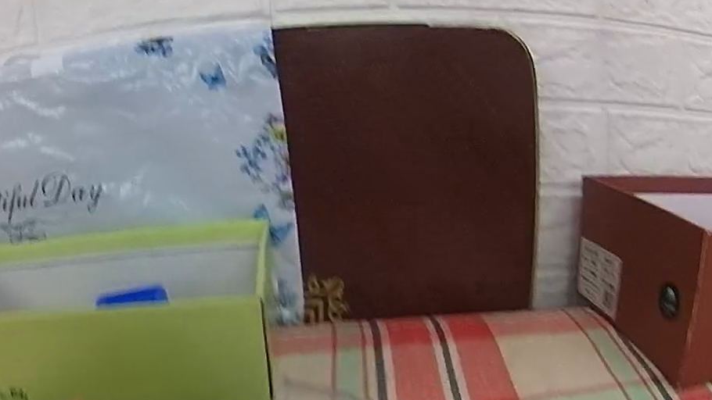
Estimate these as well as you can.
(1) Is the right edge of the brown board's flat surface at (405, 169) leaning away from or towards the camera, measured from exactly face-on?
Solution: away from the camera
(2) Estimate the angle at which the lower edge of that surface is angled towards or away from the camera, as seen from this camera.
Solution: away from the camera by 8 degrees
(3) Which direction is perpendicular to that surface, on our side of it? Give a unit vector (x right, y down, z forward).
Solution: (0.10, 0.18, -0.98)
